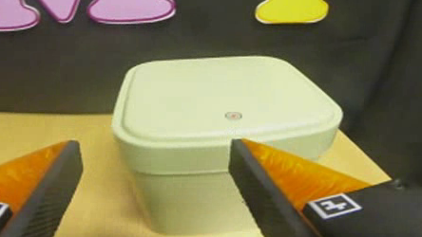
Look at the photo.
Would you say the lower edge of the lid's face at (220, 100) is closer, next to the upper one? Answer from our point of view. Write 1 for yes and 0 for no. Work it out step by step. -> Normal (right, down, forward): [0.04, -0.81, -0.59]
Result: 1
